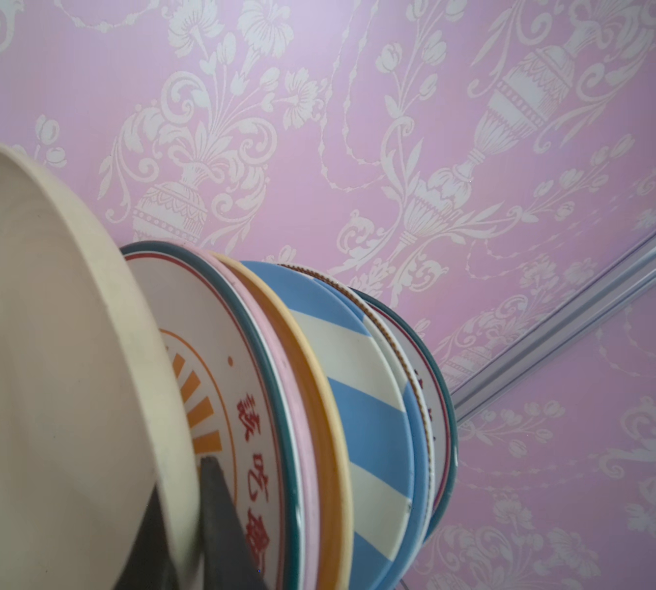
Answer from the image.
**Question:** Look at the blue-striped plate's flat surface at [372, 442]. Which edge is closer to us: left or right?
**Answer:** the right edge

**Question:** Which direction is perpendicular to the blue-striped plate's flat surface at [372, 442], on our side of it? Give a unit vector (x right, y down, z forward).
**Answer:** [-0.34, -0.16, -0.93]

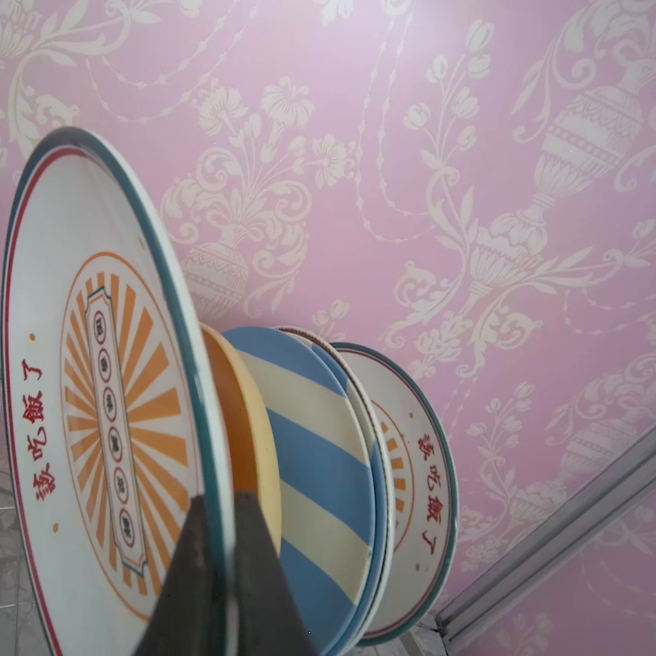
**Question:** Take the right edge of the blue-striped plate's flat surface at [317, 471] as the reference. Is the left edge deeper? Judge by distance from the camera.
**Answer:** yep

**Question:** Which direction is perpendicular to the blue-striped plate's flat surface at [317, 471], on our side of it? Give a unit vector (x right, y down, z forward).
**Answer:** [-0.61, -0.14, -0.78]

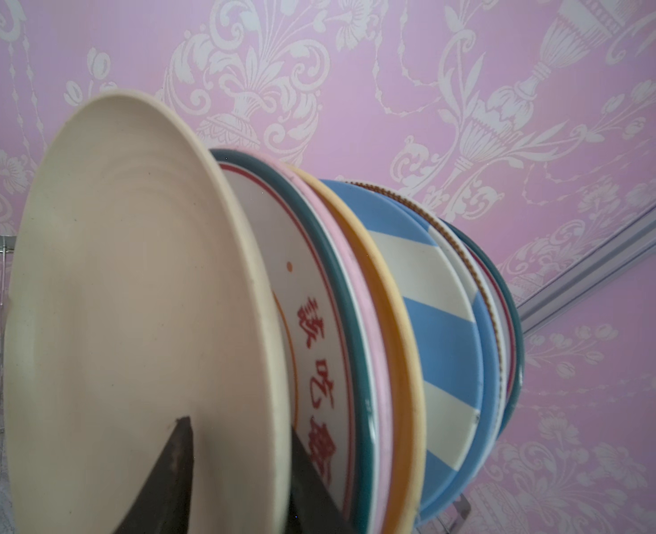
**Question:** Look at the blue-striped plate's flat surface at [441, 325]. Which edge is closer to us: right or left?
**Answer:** the right edge

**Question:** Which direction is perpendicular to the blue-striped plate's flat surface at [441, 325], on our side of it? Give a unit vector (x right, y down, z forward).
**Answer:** [-0.47, -0.06, -0.88]

